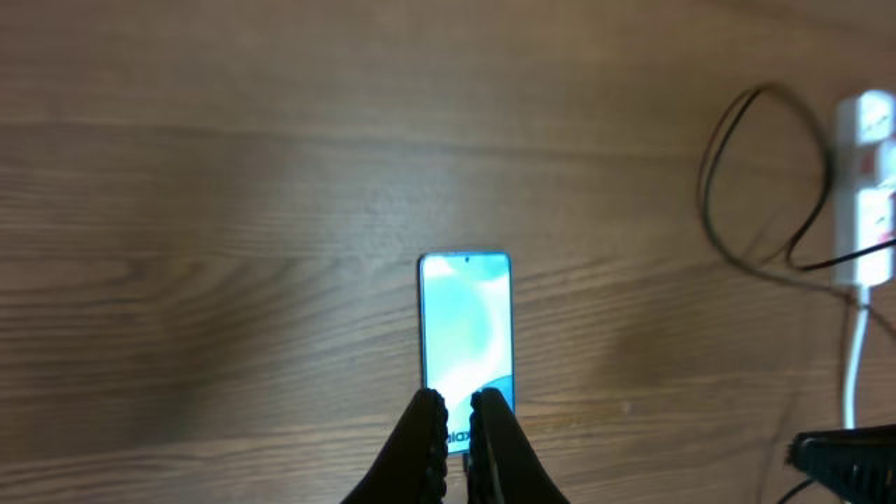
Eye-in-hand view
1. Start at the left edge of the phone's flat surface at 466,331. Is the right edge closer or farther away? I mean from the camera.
farther away
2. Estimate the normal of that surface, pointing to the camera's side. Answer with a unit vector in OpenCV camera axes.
(0.31, 0.02, -0.95)
